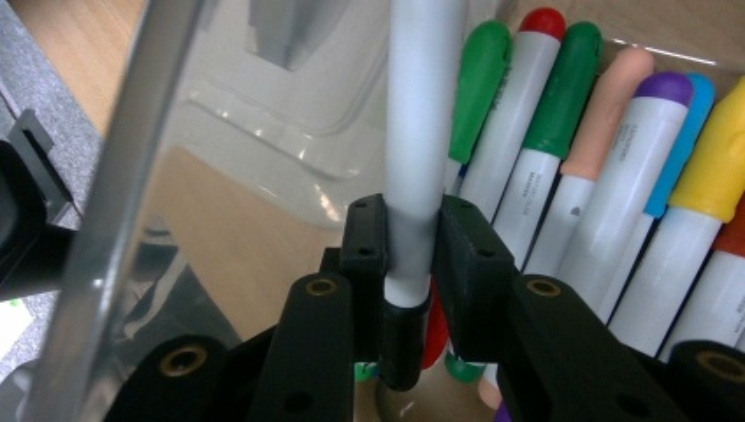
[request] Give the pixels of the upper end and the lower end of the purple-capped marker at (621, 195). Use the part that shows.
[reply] (675, 73) and (573, 302)
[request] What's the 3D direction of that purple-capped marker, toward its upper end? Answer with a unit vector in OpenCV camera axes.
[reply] [0.25, -0.93, -0.26]
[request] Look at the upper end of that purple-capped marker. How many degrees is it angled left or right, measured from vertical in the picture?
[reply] 24 degrees right
